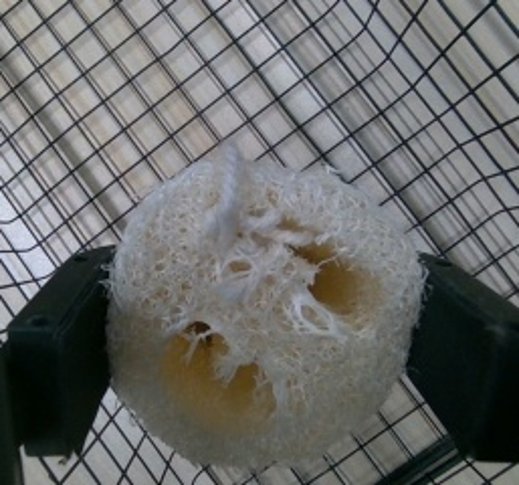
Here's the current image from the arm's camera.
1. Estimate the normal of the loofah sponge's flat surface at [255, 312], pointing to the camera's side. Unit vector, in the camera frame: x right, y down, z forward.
(0.14, 0.20, -0.97)
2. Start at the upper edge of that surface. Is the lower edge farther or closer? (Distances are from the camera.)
Farther
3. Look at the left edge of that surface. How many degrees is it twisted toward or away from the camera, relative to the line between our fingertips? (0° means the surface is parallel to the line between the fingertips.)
Toward the camera by 1 deg
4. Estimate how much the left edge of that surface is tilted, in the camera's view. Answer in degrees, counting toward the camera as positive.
8
